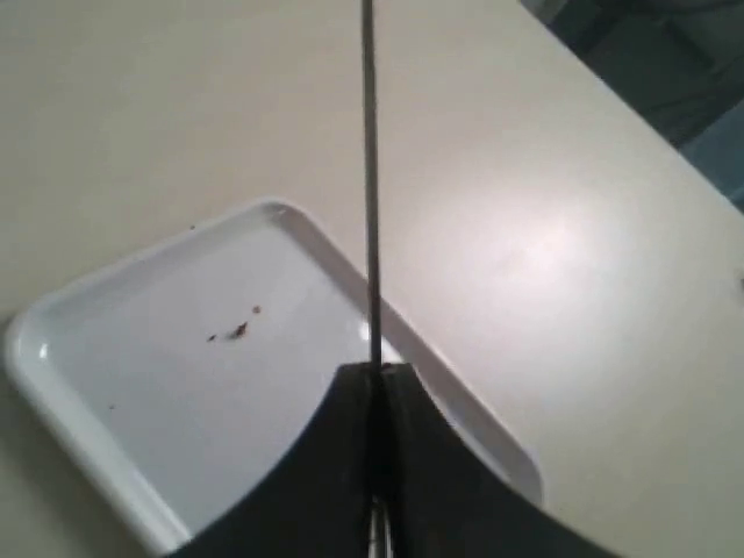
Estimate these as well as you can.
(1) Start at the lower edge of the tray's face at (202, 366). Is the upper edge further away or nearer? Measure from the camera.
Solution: further away
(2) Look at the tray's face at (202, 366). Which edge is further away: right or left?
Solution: right
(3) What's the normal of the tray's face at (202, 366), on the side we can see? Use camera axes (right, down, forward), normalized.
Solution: x=0.46, y=-0.51, z=-0.73
